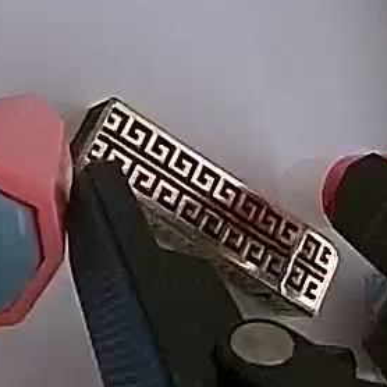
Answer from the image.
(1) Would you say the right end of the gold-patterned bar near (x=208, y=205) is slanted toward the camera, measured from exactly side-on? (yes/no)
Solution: No
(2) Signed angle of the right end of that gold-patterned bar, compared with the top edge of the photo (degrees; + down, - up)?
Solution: 38
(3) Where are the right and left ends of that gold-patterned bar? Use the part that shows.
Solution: (x=328, y=298) and (x=87, y=111)
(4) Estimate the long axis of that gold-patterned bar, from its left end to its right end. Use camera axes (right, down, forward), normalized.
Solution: [0.74, 0.57, 0.36]
